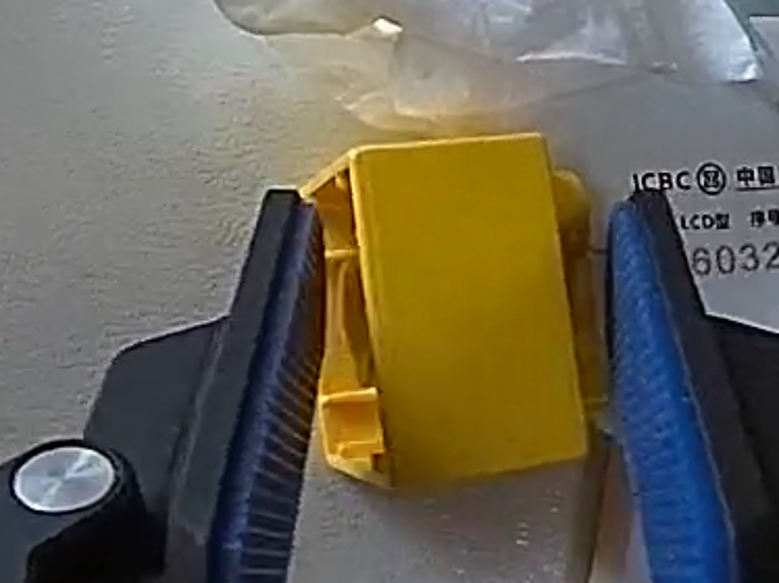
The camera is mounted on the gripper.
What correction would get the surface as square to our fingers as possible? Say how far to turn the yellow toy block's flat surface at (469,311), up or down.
Turn it 32° down

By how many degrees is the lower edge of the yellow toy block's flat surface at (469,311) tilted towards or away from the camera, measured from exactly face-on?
1° away

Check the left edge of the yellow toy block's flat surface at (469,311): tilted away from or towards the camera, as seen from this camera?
Towards

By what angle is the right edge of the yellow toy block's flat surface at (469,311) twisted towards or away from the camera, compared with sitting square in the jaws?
13° away

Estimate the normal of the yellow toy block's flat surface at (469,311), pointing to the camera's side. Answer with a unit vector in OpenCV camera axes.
[0.17, 0.01, -0.99]

